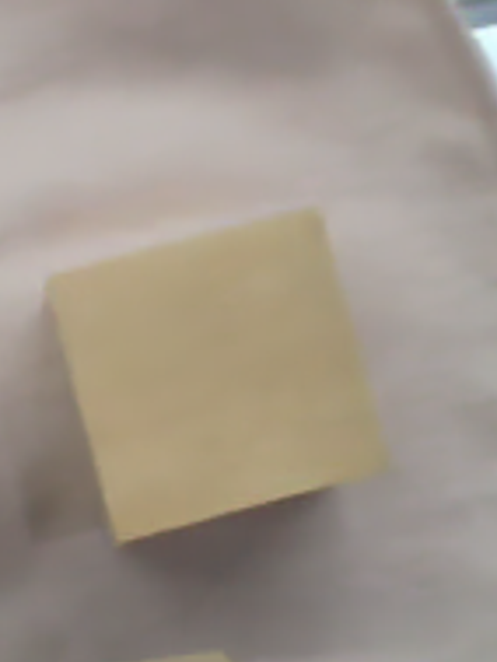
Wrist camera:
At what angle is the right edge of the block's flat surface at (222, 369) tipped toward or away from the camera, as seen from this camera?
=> away by 6°
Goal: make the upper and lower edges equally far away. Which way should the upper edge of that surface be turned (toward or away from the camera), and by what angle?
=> turn it toward the camera by 2°
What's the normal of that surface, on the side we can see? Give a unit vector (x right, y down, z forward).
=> x=0.12, y=-0.06, z=-0.99
